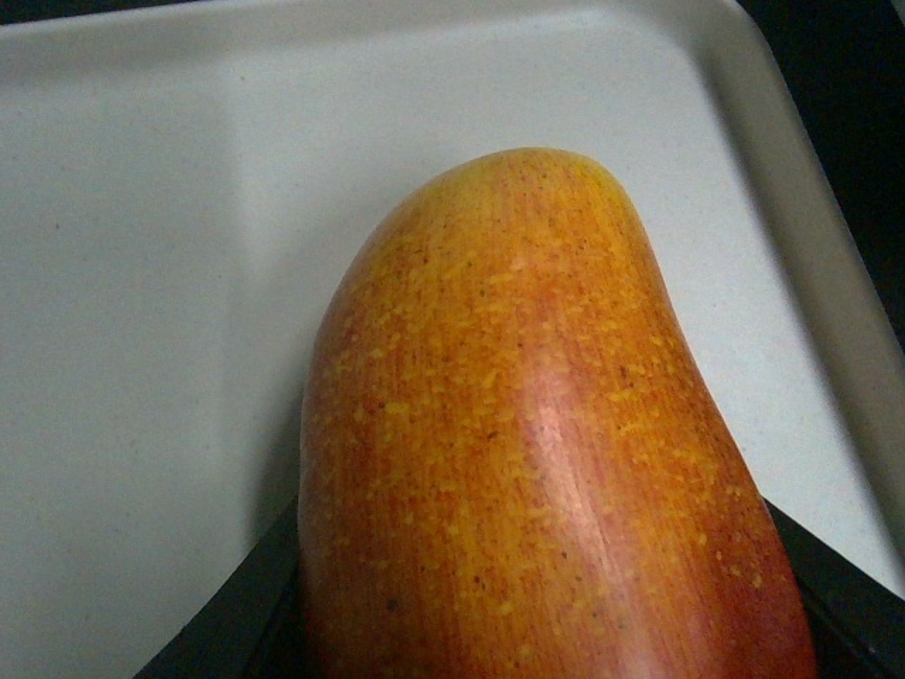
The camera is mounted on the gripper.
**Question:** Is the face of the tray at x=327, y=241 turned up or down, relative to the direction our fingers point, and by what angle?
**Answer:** 45 deg up

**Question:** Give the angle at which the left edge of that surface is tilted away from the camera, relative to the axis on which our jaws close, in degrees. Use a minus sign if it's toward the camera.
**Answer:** -4

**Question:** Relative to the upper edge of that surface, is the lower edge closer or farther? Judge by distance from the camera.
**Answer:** Closer

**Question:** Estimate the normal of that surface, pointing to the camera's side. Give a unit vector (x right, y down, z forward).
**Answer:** [0.02, -0.27, -0.96]

